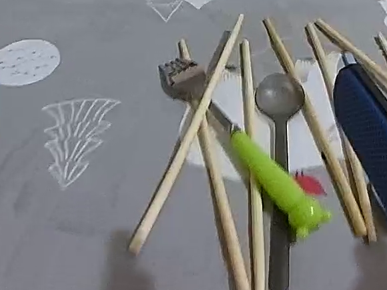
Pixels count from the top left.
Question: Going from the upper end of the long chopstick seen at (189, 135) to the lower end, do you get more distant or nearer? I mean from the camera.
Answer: Nearer

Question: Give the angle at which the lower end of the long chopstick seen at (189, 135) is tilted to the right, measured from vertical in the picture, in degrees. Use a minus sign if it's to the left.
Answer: -25

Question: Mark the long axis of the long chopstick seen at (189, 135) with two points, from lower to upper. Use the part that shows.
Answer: (130, 252) and (241, 14)

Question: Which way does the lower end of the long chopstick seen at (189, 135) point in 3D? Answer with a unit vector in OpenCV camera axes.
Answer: [-0.33, 0.77, -0.54]

